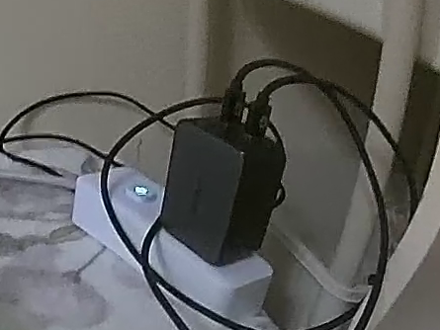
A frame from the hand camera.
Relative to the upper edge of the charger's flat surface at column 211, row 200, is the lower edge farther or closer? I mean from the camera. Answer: Farther
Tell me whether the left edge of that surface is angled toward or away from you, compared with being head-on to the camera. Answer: Away
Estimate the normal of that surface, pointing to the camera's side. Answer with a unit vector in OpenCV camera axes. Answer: (-0.56, 0.18, -0.81)
